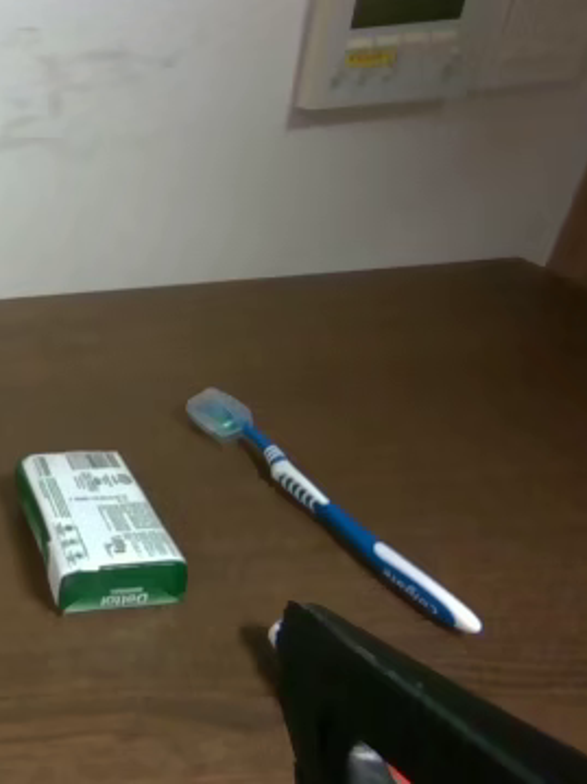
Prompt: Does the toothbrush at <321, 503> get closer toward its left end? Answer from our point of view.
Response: no

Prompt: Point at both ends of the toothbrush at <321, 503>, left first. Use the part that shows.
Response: <198, 393> and <471, 637>

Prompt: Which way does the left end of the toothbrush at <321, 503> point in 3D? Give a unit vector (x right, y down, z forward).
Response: x=-0.58, y=-0.48, z=0.66

